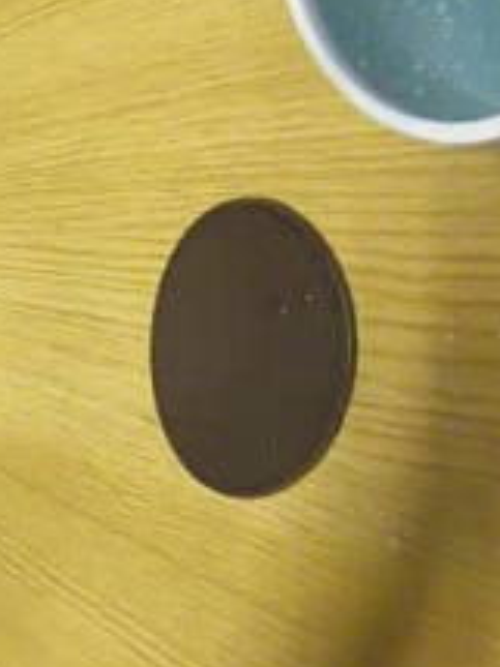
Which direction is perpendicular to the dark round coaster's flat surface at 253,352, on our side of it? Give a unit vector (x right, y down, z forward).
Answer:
[-0.66, 0.04, -0.75]
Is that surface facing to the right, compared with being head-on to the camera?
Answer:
nope
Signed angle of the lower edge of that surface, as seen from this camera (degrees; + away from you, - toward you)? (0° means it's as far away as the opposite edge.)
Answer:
4
